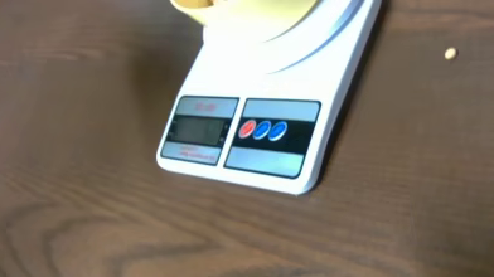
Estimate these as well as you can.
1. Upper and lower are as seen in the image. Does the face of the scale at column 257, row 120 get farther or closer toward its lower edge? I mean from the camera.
Closer
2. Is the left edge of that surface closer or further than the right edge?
Further
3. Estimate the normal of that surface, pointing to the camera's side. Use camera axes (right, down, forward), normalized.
x=-0.60, y=-0.42, z=-0.68
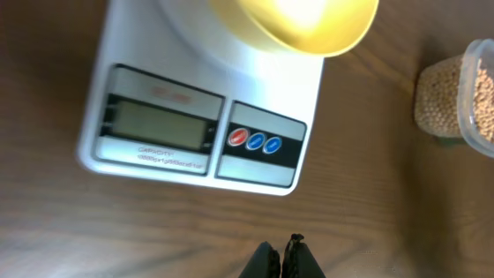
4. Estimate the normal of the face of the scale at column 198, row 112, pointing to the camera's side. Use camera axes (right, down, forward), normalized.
x=0.43, y=0.12, z=-0.89
